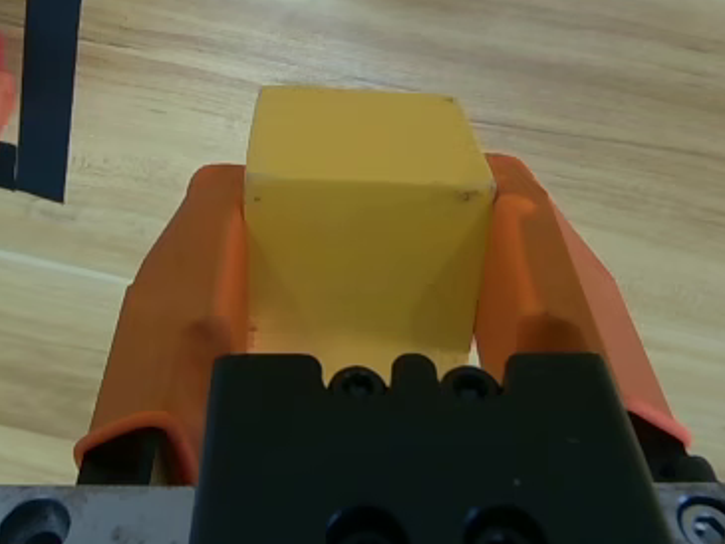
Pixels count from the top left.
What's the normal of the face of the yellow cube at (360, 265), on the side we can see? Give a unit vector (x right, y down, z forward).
x=0.03, y=0.59, z=-0.80

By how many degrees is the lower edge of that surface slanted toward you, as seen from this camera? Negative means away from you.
-36

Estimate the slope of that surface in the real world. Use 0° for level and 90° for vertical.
8°

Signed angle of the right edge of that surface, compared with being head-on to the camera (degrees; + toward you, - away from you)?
-2

